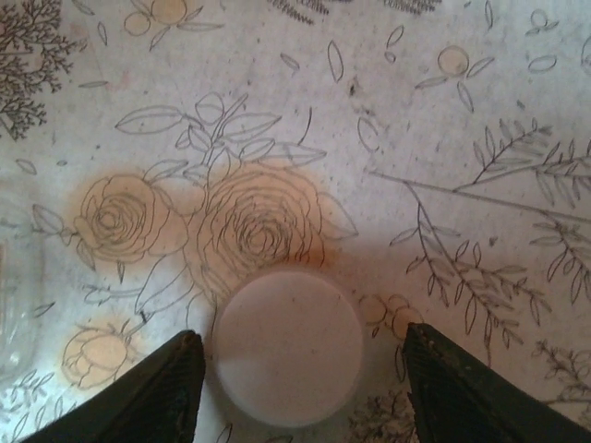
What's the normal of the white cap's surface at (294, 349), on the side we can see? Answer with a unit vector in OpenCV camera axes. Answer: (-0.06, -0.11, -0.99)
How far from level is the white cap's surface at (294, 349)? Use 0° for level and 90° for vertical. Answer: 1°
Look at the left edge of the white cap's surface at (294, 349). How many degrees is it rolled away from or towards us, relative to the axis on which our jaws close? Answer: away from us by 2°
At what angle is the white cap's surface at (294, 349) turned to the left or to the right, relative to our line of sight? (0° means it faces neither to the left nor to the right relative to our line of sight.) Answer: to the left by 4°
